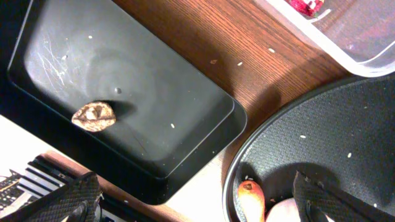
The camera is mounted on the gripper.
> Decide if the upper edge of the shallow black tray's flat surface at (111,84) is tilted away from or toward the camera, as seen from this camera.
Toward the camera
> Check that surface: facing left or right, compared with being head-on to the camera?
Left
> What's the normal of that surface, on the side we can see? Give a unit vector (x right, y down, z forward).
[-0.08, 0.40, -0.91]
